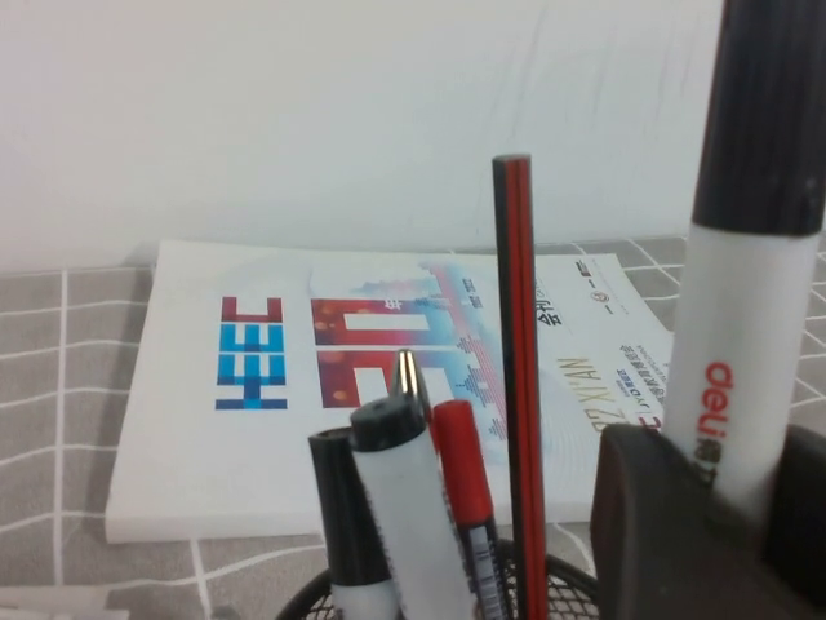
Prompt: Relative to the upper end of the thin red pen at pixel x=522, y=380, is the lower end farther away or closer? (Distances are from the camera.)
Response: Farther away.

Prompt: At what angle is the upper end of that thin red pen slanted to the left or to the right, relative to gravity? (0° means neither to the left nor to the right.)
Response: 17° left.

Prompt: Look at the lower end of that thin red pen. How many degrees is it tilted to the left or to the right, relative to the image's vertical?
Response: 3° right.

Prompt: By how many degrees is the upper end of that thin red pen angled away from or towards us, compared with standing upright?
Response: 11° away.

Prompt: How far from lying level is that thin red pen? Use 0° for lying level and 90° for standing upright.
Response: 70°.

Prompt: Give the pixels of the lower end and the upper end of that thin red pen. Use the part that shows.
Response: x=535, y=619 and x=511, y=155

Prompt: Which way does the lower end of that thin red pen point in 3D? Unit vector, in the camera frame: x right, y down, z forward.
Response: (0.09, 0.95, 0.28)

